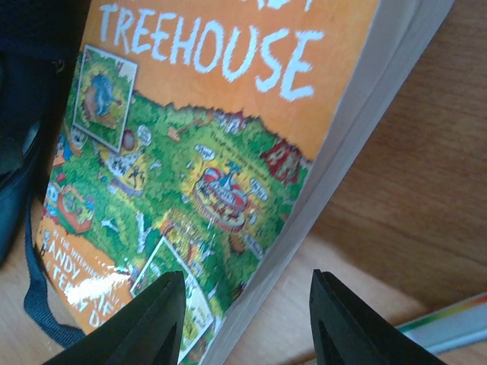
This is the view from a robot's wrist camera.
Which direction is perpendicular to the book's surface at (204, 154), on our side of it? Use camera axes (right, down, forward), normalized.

[-0.57, 0.08, -0.82]

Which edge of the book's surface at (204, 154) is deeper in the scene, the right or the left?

The left edge.

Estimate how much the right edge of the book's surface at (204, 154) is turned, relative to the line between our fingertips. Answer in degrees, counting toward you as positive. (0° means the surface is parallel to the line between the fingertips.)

33

